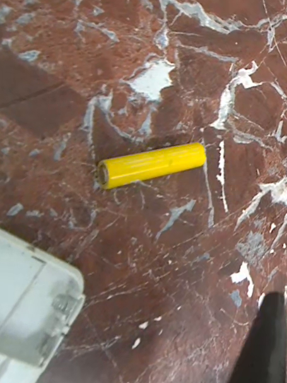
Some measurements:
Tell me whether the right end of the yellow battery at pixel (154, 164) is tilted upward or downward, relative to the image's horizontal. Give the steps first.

Ends: right (205, 153); left (99, 176)
Result: Upward

